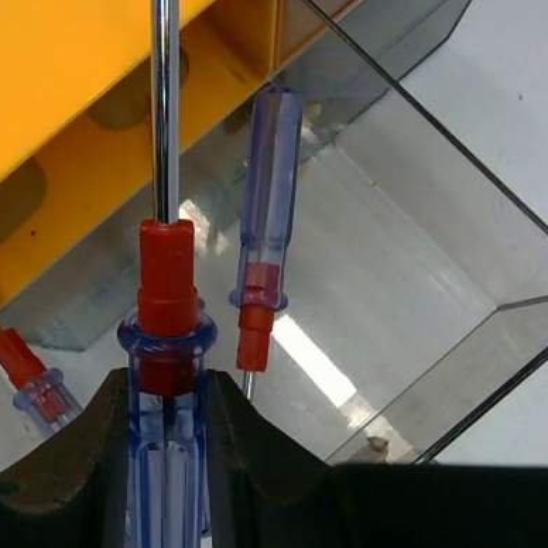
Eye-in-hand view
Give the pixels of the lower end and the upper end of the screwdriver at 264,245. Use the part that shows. 248,398 and 281,84
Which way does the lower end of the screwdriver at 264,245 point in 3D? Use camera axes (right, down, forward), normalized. (-0.10, 0.99, -0.08)
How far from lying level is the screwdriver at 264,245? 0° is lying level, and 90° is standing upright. 6°.
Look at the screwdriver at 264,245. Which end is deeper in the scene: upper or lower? The upper end.
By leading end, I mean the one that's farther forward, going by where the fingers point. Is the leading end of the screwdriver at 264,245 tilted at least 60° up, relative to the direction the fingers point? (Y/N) N
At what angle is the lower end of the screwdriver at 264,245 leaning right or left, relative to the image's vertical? Left by 6°.
